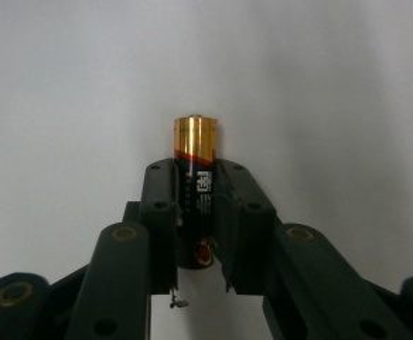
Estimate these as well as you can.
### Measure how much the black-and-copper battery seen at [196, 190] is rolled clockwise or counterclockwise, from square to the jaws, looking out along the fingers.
counterclockwise by 1 degree

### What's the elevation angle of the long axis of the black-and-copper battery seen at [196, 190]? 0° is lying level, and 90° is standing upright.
3 degrees

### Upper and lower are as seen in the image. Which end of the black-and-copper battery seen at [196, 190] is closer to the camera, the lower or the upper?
upper

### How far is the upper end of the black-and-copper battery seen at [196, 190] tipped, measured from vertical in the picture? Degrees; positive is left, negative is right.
0

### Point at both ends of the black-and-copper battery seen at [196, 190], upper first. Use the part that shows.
[196, 115] and [195, 268]

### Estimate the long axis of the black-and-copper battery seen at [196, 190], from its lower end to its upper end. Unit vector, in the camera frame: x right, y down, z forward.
[0.01, -1.00, -0.08]

